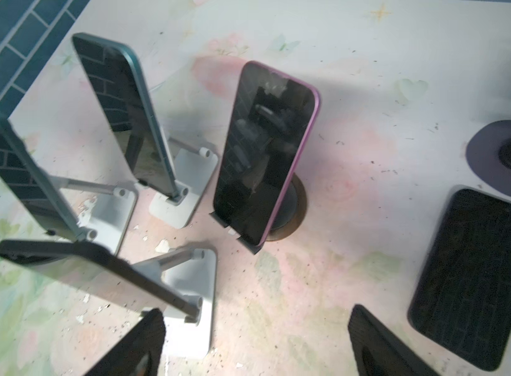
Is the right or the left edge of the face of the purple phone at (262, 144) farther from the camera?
Left.
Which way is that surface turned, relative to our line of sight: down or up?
Down.
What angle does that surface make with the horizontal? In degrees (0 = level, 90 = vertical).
43°.
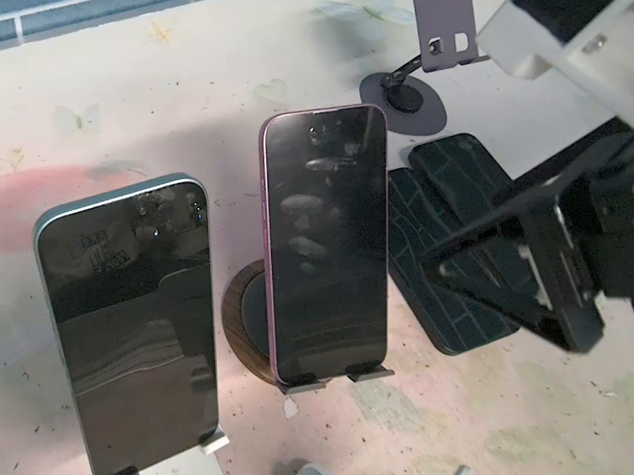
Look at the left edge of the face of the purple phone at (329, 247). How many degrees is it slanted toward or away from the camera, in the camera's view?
29° toward.
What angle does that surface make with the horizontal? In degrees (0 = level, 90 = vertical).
44°.
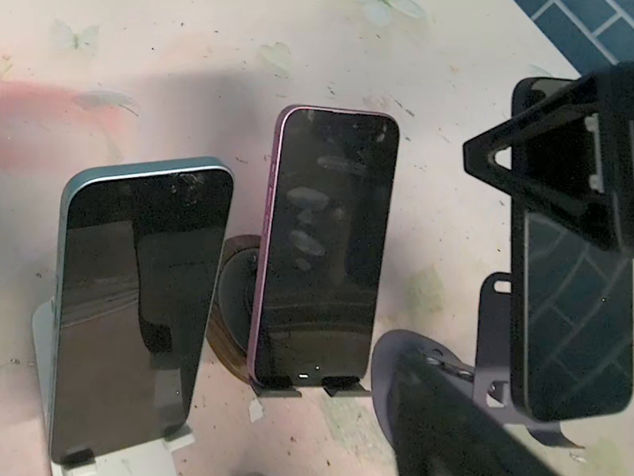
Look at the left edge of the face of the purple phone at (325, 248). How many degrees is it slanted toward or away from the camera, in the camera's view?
31° toward.
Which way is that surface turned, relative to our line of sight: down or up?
Down.
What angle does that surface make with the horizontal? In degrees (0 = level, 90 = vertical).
44°.
